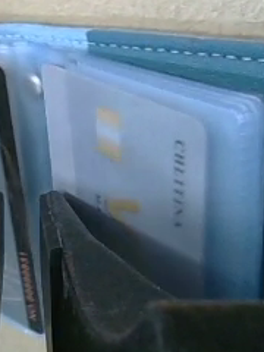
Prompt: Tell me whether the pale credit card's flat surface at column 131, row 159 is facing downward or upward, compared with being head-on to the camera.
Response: downward

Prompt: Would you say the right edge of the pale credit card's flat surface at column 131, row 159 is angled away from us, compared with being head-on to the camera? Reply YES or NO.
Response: NO

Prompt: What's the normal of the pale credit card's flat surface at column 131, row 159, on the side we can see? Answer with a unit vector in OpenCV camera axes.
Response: x=-0.69, y=0.34, z=-0.63

